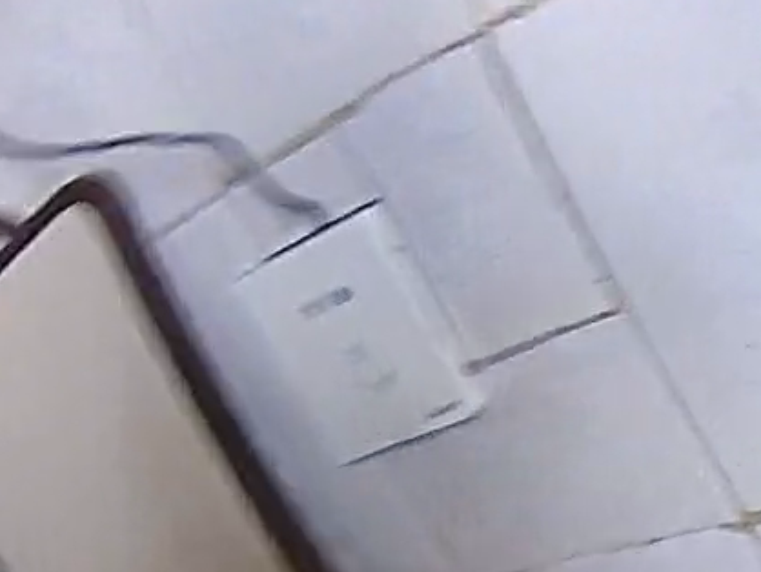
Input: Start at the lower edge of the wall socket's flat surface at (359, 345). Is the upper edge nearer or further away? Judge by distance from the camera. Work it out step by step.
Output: Normal (right, down, forward): [-0.56, 0.44, -0.71]
Result: nearer
